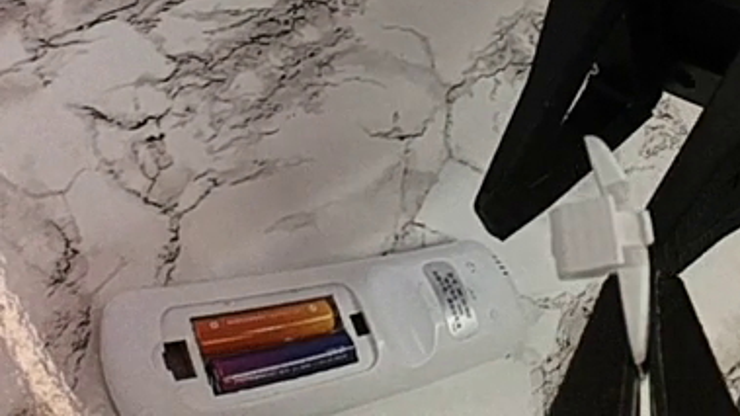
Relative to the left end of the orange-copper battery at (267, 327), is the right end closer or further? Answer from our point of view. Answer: further
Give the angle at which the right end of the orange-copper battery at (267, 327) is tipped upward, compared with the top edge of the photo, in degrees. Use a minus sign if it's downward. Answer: 10
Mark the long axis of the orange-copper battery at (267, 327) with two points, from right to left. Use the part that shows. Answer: (337, 313) and (196, 339)
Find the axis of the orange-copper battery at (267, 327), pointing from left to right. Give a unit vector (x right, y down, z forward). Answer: [0.84, -0.13, 0.52]
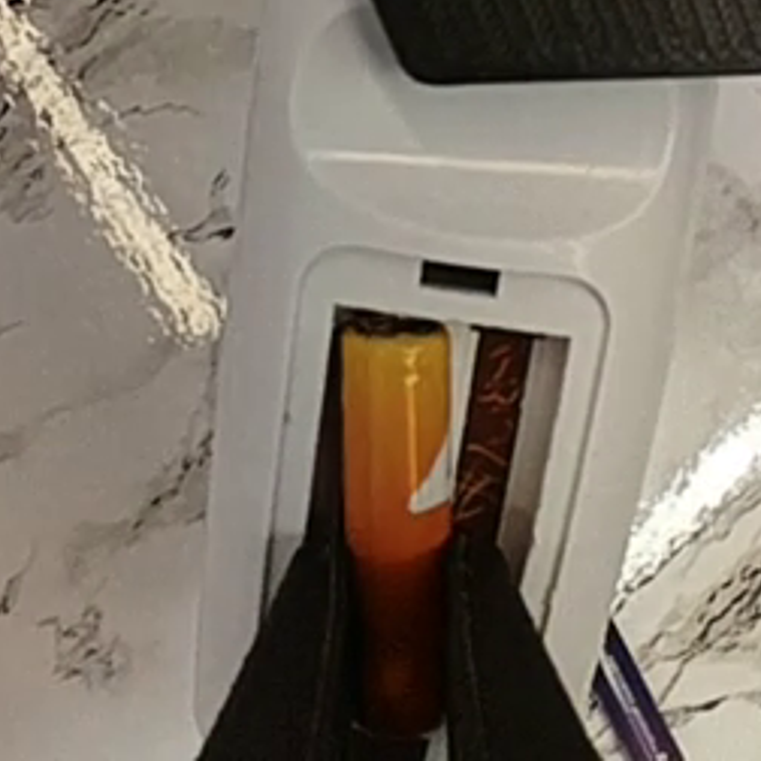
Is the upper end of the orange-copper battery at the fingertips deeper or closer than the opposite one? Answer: closer
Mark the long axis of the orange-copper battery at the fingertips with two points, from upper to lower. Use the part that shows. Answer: (389, 317) and (406, 735)
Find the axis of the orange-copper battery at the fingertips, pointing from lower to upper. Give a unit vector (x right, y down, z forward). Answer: [-0.04, -0.95, -0.31]
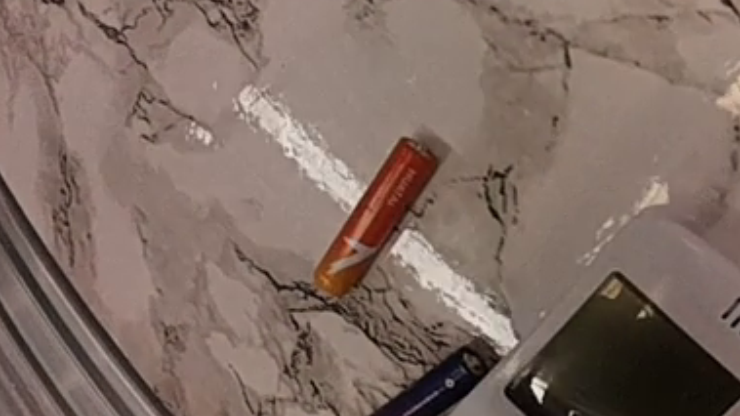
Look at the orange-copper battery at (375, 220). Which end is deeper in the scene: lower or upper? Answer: the lower end
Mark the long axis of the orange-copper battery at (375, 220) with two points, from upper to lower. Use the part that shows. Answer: (425, 148) and (325, 292)
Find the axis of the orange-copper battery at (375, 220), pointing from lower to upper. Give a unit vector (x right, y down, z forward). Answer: [0.54, -0.77, -0.33]
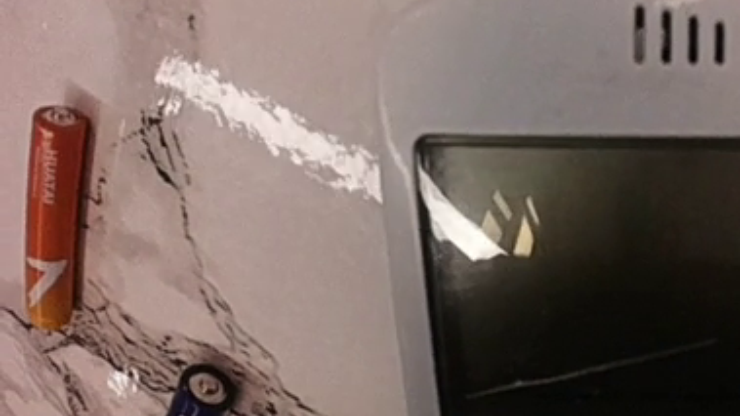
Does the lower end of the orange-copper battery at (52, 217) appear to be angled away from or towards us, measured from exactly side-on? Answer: away from us
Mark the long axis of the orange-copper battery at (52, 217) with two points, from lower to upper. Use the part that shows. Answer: (49, 329) and (63, 106)
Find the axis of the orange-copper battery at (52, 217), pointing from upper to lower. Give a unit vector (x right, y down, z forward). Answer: [-0.28, 0.87, 0.41]
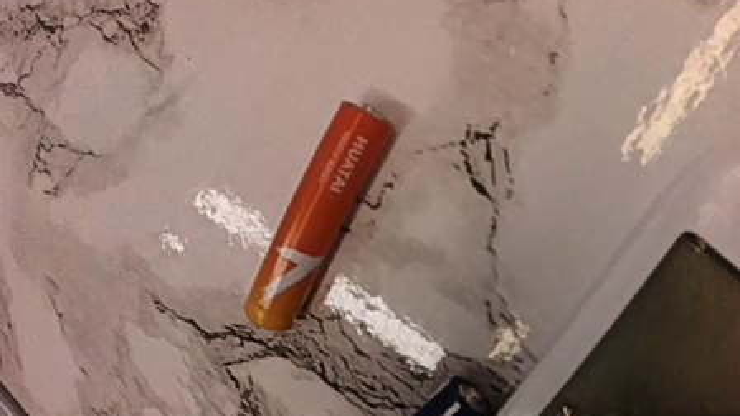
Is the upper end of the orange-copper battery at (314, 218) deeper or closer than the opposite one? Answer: closer
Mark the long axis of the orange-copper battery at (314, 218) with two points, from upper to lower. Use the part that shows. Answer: (372, 112) and (261, 326)
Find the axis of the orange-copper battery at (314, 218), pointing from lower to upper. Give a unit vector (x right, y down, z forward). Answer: [0.48, -0.86, -0.19]
